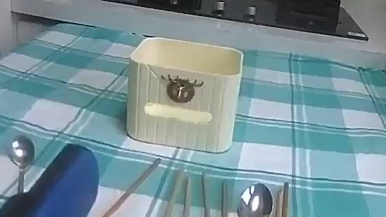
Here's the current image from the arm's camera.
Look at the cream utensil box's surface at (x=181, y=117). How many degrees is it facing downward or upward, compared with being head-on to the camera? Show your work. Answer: Normal (right, down, forward): (-0.13, 0.44, -0.89)
Result: 27 deg down
